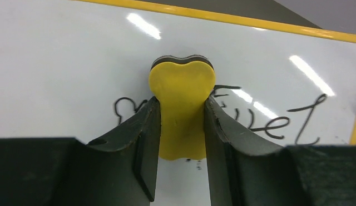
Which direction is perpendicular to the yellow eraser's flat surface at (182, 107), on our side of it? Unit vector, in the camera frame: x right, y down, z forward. x=0.01, y=0.44, z=-0.90
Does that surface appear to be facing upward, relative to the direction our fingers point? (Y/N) Y
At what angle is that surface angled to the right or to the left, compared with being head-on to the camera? 2° right.
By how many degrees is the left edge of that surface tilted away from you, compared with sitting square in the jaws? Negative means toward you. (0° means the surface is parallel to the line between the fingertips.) -2
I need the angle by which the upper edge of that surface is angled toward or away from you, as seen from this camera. 27° toward.
